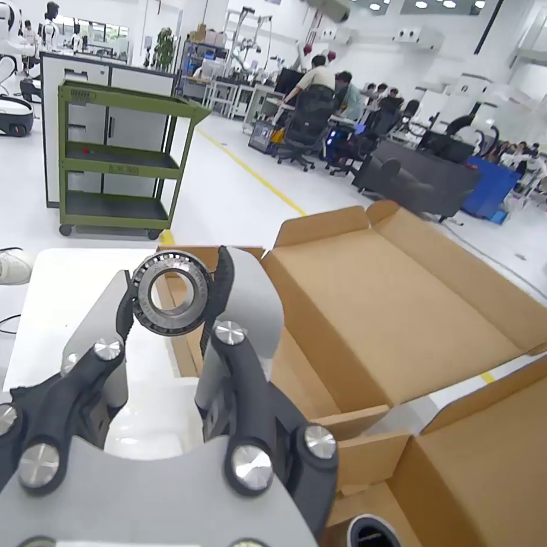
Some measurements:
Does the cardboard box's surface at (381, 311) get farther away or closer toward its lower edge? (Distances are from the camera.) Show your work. Normal (right, down, forward): [0.08, -0.72, -0.69]
Result: closer
